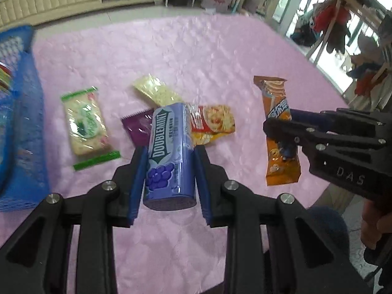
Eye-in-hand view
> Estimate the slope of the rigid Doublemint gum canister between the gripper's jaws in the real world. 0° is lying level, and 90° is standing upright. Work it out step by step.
Ends: upper <171, 102>; lower <170, 211>
Axis, lower to upper (right, down, forward): (-0.08, -0.81, 0.58)
Up: (0.24, -0.45, -0.86)
Result: 9°
